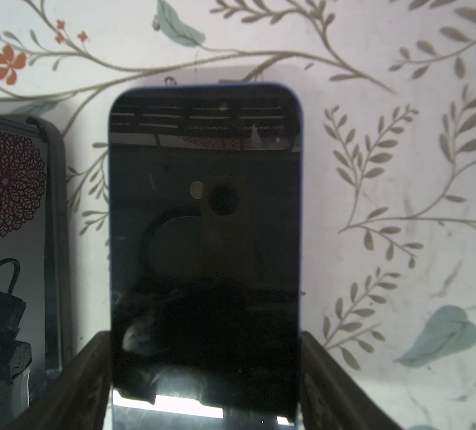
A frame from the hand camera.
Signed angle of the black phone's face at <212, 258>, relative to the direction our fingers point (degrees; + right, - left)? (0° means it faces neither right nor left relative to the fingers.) -6
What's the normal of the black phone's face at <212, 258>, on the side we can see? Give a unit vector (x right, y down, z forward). [0.05, 0.05, -1.00]
